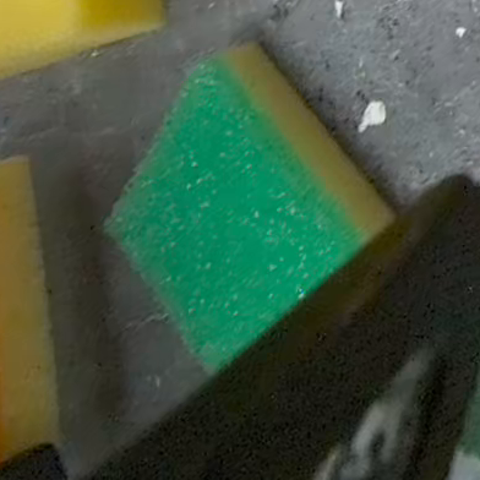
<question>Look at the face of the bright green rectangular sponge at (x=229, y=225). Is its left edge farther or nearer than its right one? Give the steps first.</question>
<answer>Normal (right, down, forward): [-0.79, 0.23, -0.57]
Result: Farther.</answer>
